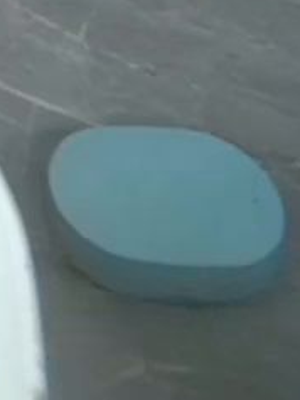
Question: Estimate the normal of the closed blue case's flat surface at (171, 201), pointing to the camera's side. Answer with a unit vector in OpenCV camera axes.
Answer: x=0.09, y=-0.54, z=-0.84

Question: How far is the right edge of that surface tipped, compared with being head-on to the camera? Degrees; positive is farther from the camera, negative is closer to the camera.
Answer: 7

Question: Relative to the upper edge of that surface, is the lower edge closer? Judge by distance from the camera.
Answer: Yes.

